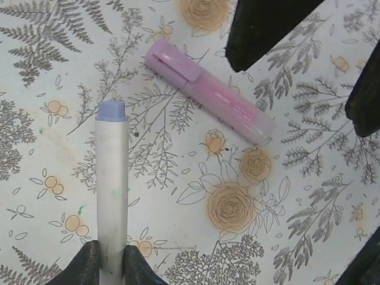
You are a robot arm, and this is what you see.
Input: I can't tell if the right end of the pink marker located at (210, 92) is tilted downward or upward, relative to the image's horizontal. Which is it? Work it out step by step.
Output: Ends: right (270, 136); left (150, 47)
Result: Downward
